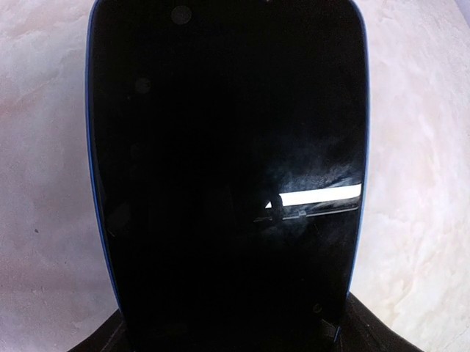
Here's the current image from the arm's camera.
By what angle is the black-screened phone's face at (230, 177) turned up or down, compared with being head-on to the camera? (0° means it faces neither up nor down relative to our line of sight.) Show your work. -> Normal (right, down, forward): x=0.11, y=0.16, z=-0.98
Result: Down by 10°
